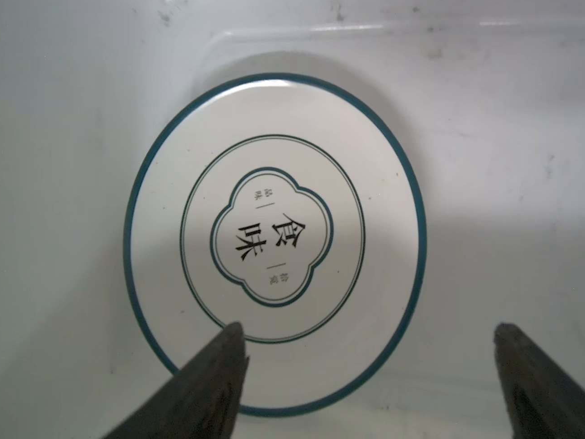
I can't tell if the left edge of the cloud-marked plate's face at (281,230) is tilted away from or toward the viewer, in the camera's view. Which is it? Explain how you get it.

Normal (right, down, forward): x=-0.36, y=0.22, z=-0.91
Result: away

